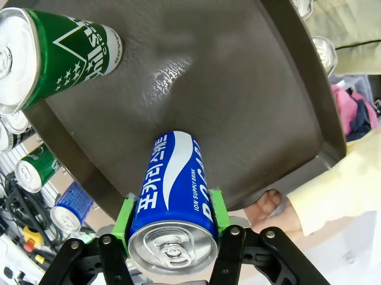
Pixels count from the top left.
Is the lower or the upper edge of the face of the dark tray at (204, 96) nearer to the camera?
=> Upper
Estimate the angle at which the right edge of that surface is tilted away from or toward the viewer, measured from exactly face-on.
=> 6 degrees away
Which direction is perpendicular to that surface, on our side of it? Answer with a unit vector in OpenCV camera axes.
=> x=0.05, y=0.41, z=-0.91
